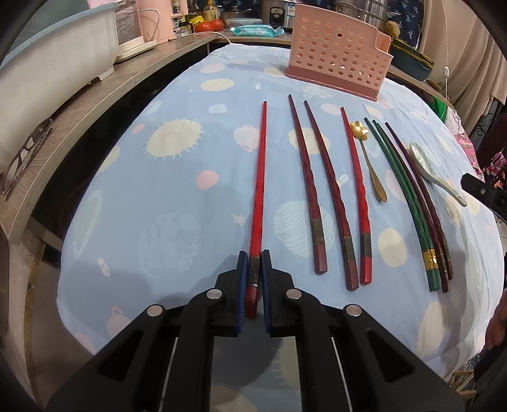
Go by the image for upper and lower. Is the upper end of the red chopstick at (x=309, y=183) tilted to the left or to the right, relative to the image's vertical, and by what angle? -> 10° to the left
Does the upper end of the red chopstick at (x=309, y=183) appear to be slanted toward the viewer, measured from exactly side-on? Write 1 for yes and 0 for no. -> 0
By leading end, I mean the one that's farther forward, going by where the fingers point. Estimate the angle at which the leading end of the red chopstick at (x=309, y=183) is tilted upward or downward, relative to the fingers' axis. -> 42° upward
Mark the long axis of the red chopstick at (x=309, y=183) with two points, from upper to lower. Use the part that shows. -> (x=289, y=94) and (x=321, y=273)
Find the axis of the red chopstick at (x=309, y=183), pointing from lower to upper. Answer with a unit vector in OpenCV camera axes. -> (0.03, -0.85, 0.53)
